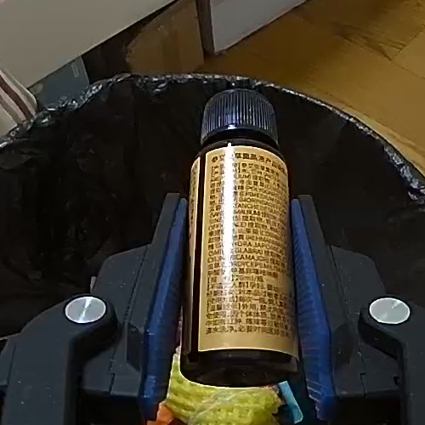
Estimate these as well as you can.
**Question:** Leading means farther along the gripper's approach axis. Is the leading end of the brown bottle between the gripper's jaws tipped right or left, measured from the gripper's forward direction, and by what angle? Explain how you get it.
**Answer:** Ends: upper x=241, y=89; lower x=239, y=386
Axis, lower to upper (right, down, forward): [0.04, -0.86, 0.51]
Fingers: [0.05, -0.48, 0.87]
Result: 0 degrees

